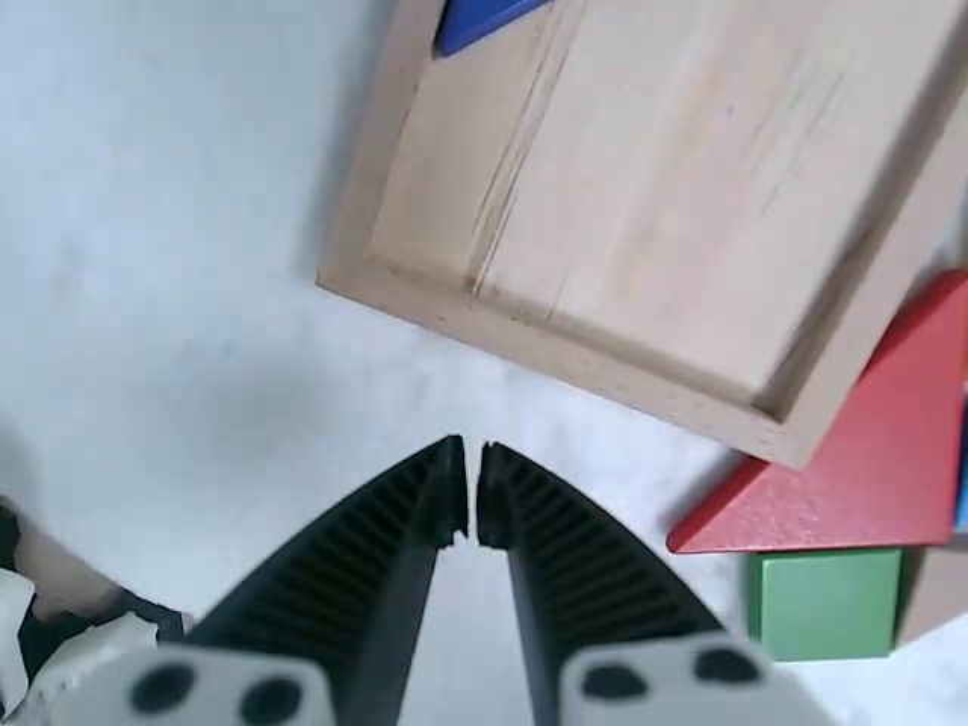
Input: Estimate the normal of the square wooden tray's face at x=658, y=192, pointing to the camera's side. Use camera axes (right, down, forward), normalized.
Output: (-0.06, 0.32, -0.95)
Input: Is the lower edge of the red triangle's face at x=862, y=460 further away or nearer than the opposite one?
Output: further away
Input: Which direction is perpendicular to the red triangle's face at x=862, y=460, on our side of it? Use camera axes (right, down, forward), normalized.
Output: (-0.08, 0.33, -0.94)
